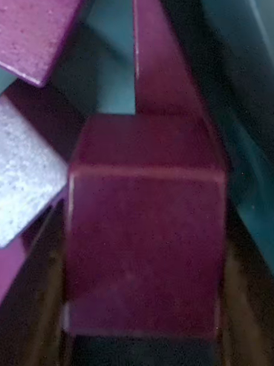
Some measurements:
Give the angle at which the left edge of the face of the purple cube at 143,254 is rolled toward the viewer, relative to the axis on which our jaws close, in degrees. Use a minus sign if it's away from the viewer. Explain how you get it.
Normal (right, down, forward): (0.00, 0.34, -0.94)
Line between the fingertips: (1.00, 0.01, 0.00)
Result: 0
